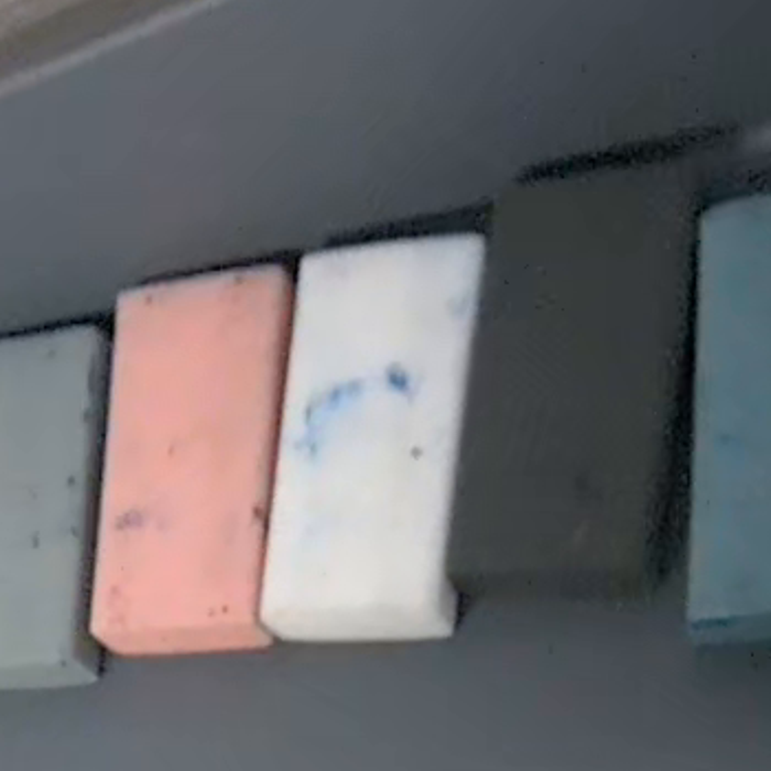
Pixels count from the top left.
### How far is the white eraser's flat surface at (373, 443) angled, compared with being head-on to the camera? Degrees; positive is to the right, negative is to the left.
-21

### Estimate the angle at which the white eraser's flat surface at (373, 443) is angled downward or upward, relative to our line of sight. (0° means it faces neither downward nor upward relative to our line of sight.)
24 degrees upward

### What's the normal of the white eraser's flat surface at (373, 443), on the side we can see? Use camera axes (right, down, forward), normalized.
(-0.33, -0.41, -0.85)

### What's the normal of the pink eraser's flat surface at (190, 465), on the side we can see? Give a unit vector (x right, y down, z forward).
(-0.32, -0.41, -0.85)

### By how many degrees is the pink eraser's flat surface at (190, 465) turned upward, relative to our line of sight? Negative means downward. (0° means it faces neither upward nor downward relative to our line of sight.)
24

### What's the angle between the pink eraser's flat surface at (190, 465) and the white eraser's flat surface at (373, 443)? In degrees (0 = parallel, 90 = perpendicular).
1 degree

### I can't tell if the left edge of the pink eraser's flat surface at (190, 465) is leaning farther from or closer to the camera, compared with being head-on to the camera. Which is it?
farther from the camera

